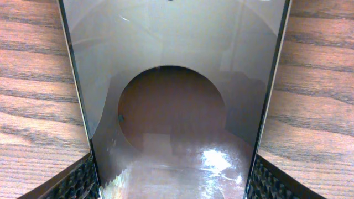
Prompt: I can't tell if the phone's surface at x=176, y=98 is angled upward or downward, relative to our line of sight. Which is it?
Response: downward

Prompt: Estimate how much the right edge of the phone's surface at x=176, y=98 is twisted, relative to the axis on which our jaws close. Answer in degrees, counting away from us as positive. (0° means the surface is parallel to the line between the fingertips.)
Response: 0

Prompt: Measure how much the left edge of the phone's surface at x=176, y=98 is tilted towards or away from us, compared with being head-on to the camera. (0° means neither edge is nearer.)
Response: away from us by 1 degree

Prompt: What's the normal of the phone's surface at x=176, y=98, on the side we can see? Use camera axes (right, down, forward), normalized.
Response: (-0.02, 0.34, -0.94)

